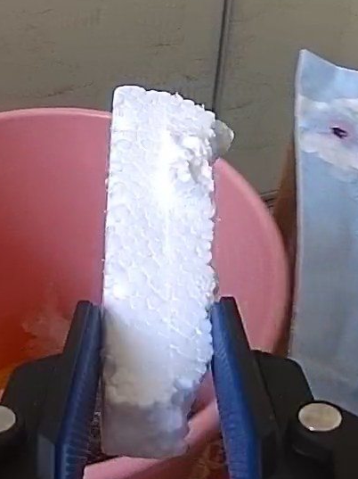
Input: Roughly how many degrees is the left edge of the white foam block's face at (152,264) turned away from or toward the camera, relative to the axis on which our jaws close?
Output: 0 degrees.
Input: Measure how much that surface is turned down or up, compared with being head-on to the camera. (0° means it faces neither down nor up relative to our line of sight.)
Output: Up by 22 degrees.
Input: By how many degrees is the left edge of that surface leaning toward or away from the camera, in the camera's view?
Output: 0 degrees.
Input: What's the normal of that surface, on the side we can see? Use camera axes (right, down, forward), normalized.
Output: [0.05, -0.41, -0.91]
